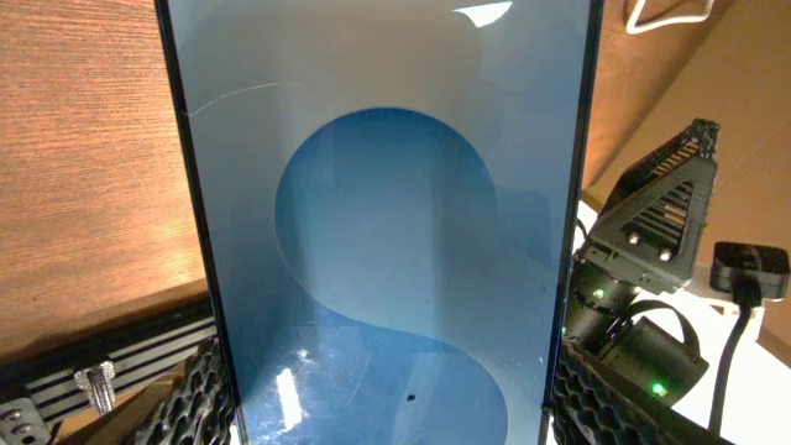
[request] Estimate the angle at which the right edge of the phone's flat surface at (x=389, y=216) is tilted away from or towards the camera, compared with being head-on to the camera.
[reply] Away from the camera by 2 degrees.
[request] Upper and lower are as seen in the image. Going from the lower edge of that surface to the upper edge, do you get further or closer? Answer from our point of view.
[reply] Closer.
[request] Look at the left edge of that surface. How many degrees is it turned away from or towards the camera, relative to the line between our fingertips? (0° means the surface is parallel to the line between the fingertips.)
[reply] Towards the camera by 3 degrees.
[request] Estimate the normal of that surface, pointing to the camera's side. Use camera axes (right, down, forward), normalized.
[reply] [0.04, 0.27, -0.96]
